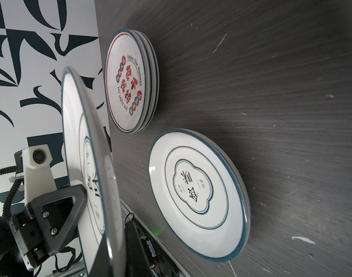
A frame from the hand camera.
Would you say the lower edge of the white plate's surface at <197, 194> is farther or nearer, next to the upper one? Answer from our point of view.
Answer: farther
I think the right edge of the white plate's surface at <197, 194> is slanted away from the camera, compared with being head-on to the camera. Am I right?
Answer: no
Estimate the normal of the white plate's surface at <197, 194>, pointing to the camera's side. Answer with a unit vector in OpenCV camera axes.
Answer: (-0.70, 0.15, -0.70)
